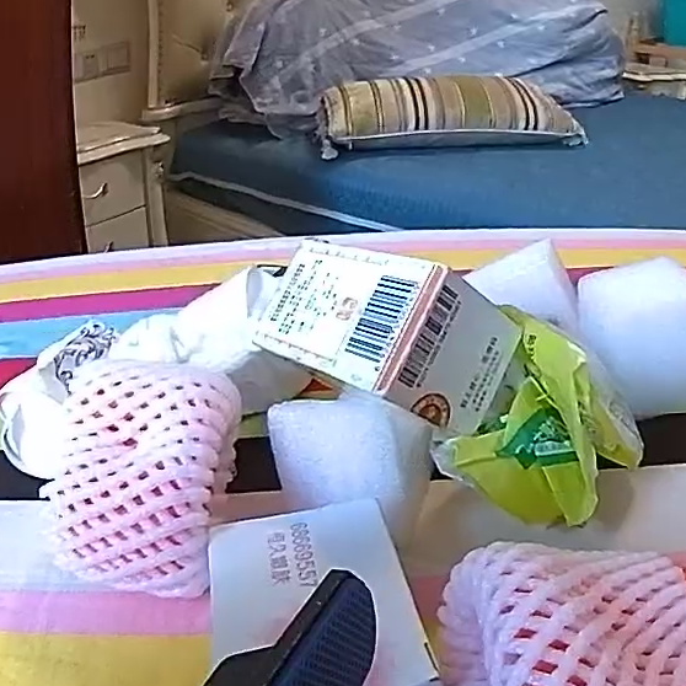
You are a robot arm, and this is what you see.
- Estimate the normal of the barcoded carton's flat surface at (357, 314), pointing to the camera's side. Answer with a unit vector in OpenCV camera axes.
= x=-0.70, y=-0.39, z=-0.59
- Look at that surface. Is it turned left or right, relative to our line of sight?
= Left
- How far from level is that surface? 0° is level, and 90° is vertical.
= 47 deg
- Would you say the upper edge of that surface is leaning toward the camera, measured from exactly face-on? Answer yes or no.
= No
